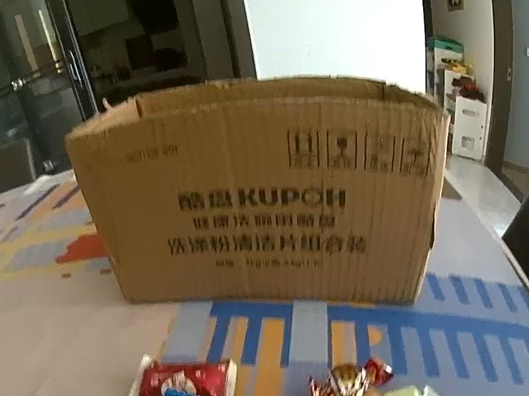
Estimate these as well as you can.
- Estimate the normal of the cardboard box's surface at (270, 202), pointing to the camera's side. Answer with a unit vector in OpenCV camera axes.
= x=-0.07, y=0.44, z=-0.90
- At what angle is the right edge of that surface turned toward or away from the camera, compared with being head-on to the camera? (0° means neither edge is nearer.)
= Toward the camera by 4 degrees
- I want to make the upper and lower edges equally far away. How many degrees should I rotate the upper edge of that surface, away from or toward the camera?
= Turn it away from the camera by 27 degrees
